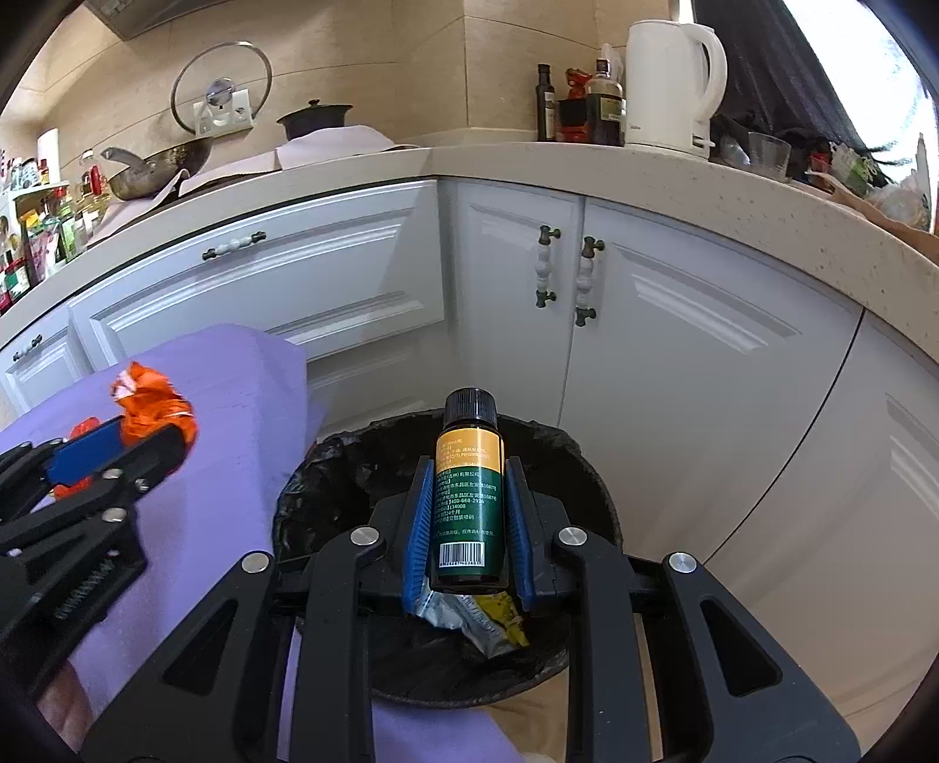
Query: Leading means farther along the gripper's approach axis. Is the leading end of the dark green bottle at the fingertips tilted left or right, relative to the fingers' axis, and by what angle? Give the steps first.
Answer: Ends: upper <465, 387>; lower <473, 595>
Axis, lower to upper (right, down, forward): (-0.03, -0.79, 0.62)
Fingers: (0.00, -0.26, 0.96)
Result: left by 3°
